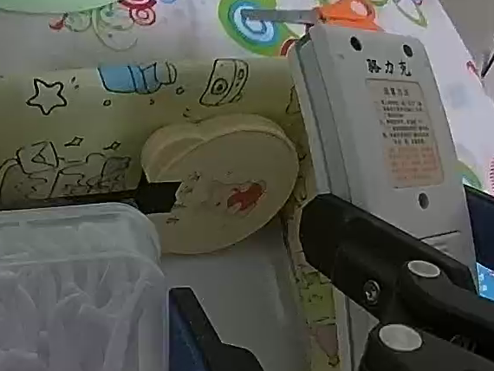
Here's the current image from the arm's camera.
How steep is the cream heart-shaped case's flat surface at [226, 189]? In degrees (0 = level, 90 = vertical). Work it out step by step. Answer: Normal (right, down, forward): x=0.43, y=0.66, z=-0.62
Up: x=0.41, y=-0.40, z=-0.82
Result: 65 degrees
